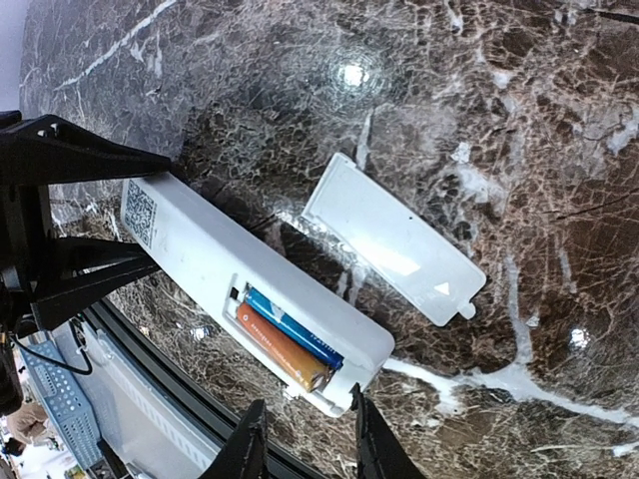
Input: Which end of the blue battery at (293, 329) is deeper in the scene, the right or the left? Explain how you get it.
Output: Ends: right (341, 365); left (246, 292)
Axis, left to right (right, down, forward): x=0.79, y=0.51, z=-0.35
Result: left
